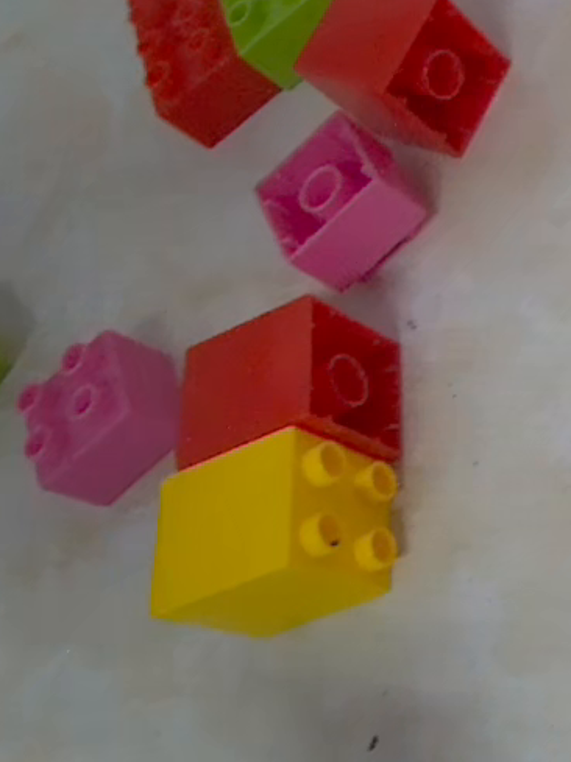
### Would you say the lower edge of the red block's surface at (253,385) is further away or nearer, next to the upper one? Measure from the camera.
nearer

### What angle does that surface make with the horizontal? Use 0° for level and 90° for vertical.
1 deg

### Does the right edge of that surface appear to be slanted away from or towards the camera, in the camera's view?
towards

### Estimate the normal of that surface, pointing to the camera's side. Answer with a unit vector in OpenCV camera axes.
[-0.70, -0.35, -0.62]

